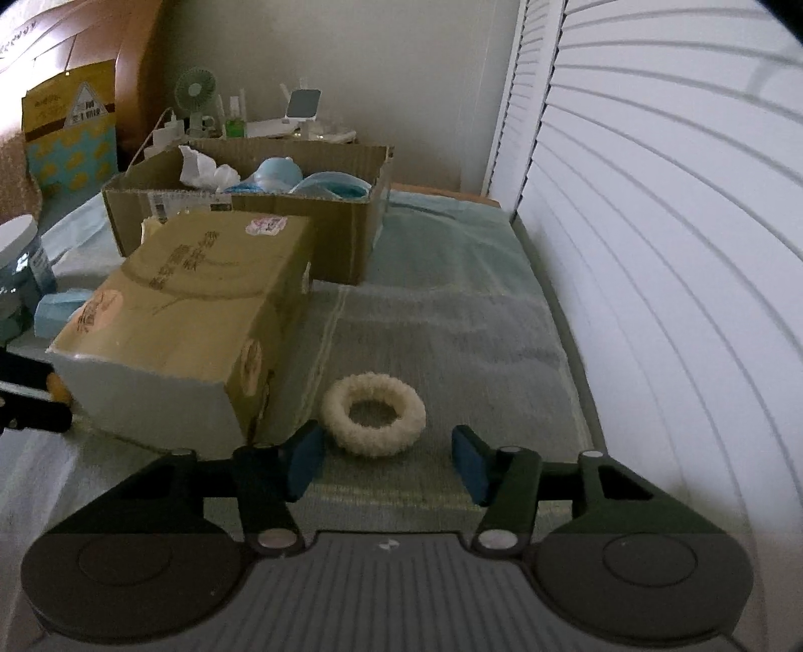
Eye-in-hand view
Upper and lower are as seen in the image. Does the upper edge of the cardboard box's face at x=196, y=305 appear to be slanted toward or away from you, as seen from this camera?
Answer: away
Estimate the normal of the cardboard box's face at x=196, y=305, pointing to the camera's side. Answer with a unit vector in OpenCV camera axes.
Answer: (0.15, -0.74, -0.66)
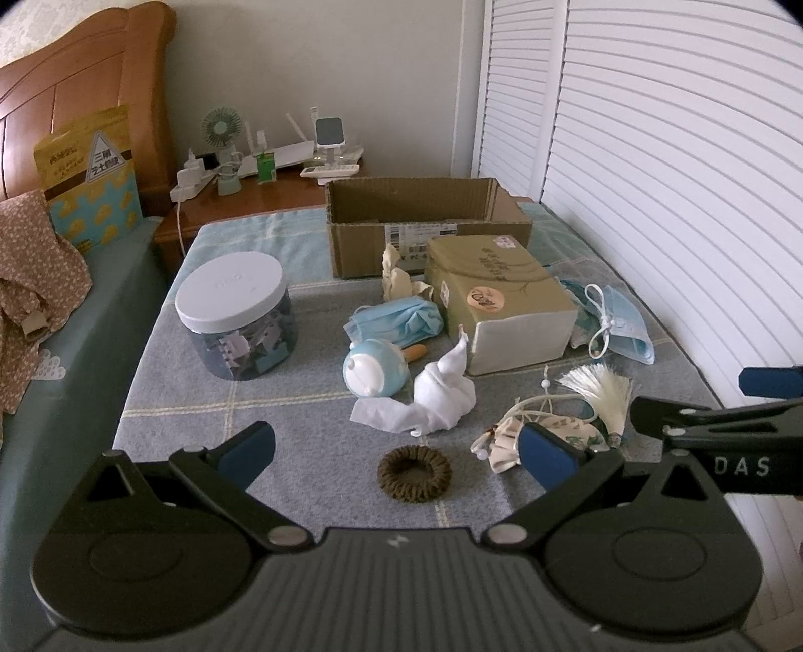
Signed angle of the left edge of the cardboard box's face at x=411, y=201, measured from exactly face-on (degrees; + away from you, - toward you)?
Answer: -9
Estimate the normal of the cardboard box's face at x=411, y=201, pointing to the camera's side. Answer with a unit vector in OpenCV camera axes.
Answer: (0.13, 0.57, -0.81)
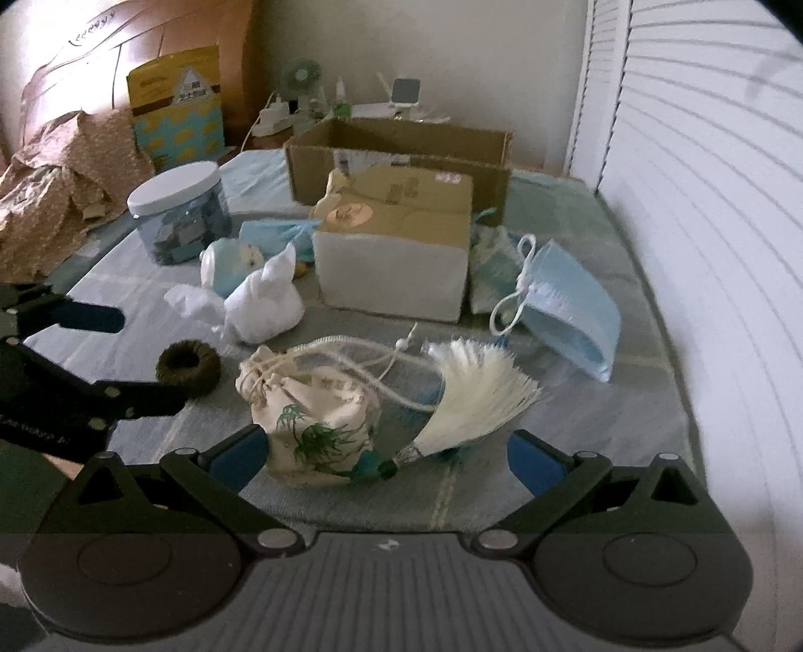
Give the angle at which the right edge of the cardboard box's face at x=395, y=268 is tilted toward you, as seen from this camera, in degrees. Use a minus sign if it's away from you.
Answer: 13
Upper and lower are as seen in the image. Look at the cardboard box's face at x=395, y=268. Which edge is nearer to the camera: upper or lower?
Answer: upper
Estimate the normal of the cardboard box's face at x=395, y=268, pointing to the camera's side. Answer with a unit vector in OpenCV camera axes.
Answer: (-0.18, 0.63, -0.75)
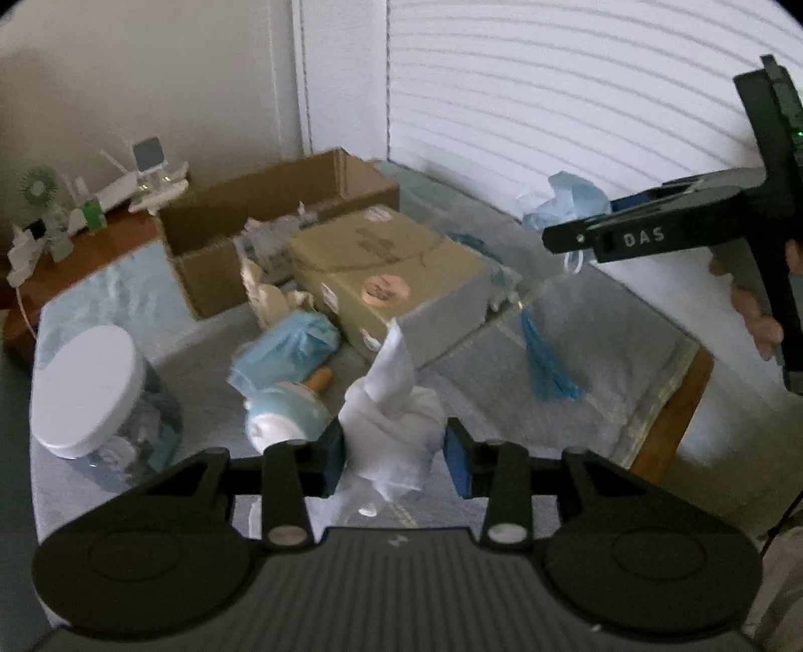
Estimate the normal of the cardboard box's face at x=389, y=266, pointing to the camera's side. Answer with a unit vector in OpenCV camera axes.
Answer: (0.01, -0.70, -0.71)
